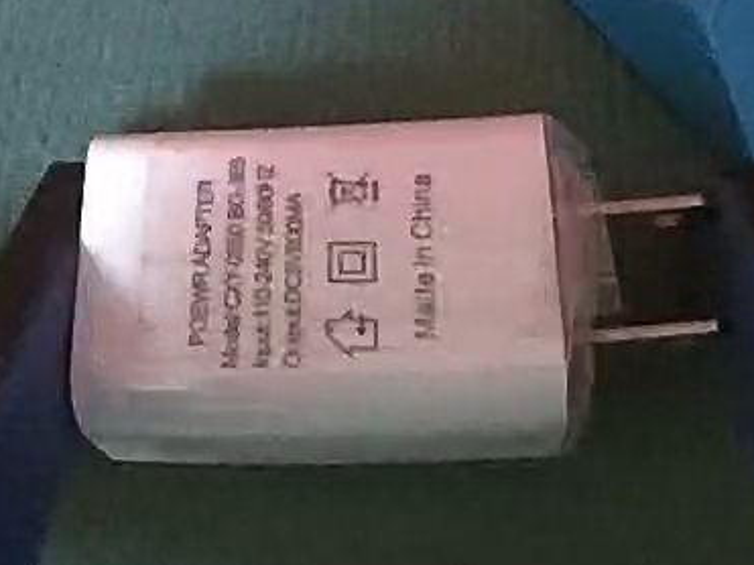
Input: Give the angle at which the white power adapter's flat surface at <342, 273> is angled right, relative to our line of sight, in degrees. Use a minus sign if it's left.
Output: -6
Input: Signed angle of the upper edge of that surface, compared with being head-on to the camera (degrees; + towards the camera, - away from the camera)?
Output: -17
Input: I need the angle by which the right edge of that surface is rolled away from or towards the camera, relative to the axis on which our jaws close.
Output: 3 degrees towards the camera
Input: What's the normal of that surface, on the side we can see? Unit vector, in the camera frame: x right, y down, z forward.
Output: (-0.07, -0.28, -0.96)
